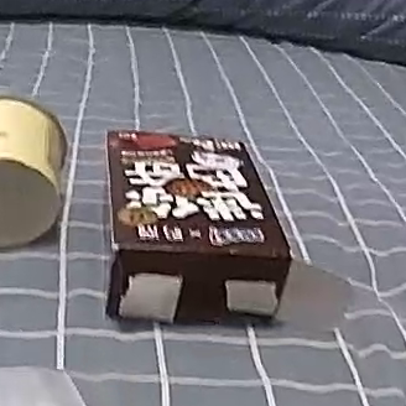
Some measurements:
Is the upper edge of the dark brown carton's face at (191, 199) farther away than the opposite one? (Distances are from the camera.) yes
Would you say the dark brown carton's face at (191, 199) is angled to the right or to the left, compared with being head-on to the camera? right
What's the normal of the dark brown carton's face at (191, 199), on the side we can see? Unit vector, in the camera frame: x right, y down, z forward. [0.11, -0.88, -0.47]
